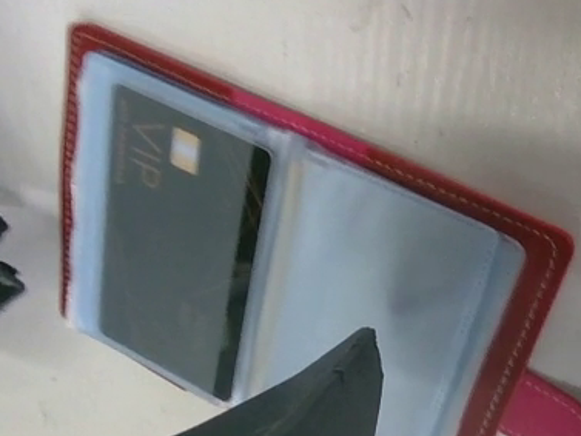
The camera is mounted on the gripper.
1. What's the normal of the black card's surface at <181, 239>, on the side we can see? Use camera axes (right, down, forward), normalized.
x=-0.60, y=0.22, z=-0.77
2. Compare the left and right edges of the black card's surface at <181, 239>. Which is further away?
the left edge
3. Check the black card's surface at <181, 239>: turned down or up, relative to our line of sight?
down
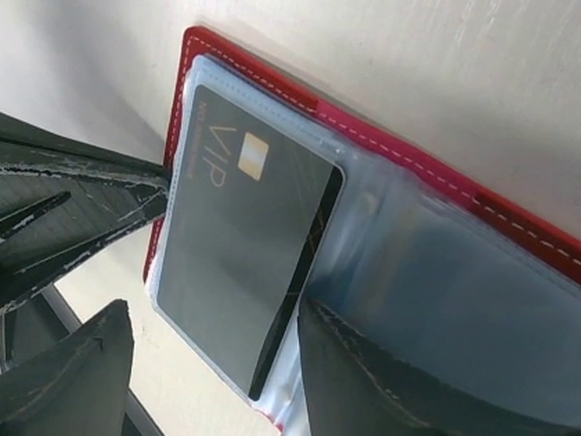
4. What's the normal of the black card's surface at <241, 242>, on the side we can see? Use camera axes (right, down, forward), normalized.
x=-0.63, y=0.24, z=-0.74
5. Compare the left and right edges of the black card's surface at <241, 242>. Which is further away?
the left edge
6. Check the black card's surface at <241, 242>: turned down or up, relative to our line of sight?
down
